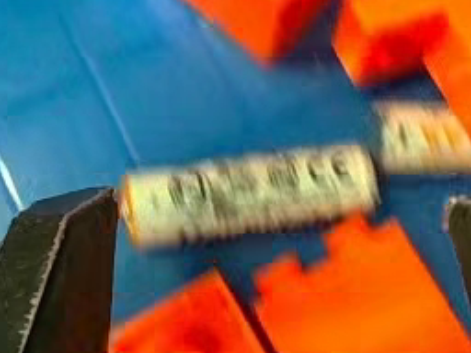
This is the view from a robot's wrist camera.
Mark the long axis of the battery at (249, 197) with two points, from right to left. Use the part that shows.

(376, 174) and (123, 219)

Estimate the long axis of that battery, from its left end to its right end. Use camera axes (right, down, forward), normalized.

(0.98, -0.17, 0.11)

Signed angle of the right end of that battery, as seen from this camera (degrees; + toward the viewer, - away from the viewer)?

-8

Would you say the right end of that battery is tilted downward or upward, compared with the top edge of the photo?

Up

